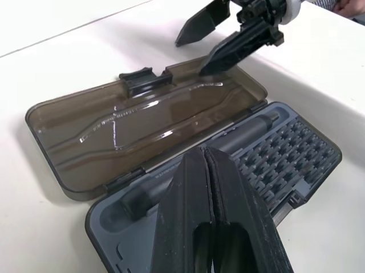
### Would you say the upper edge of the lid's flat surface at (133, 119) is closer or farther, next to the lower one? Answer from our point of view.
farther

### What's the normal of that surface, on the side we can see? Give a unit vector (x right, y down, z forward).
(0.22, -0.57, -0.79)

